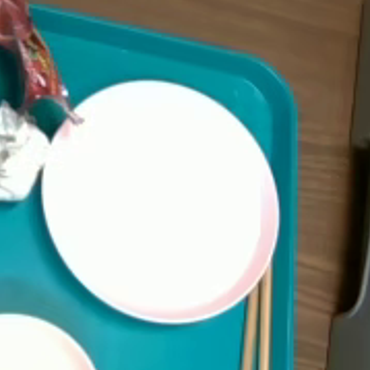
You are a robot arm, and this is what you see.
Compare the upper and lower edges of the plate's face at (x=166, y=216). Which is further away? the upper edge
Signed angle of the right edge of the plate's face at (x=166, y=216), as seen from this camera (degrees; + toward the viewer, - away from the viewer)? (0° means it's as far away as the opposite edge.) -21
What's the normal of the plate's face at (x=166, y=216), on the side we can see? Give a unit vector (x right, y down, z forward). [0.38, -0.29, -0.88]
